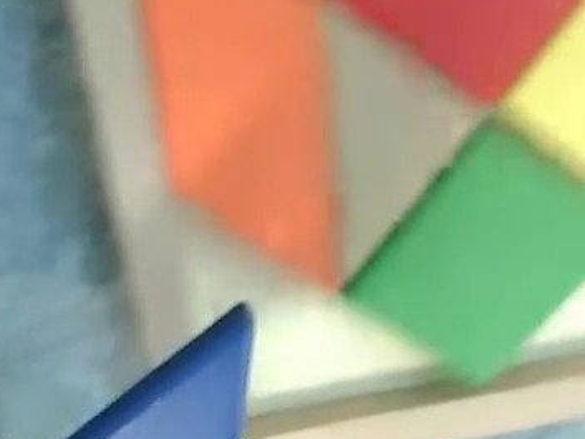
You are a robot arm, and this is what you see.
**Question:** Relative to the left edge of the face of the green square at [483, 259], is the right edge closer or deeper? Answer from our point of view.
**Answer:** Deeper.

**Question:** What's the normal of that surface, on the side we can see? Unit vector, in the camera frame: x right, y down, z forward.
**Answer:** (0.23, 0.31, -0.92)

